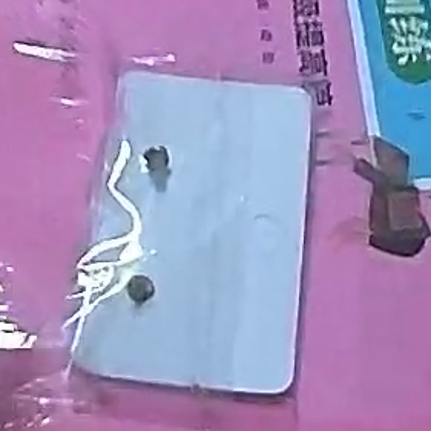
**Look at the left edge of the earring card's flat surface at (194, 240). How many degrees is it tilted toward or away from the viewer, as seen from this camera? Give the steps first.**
Normal (right, down, forward): [0.12, -0.27, -0.95]
Result: toward by 6 degrees

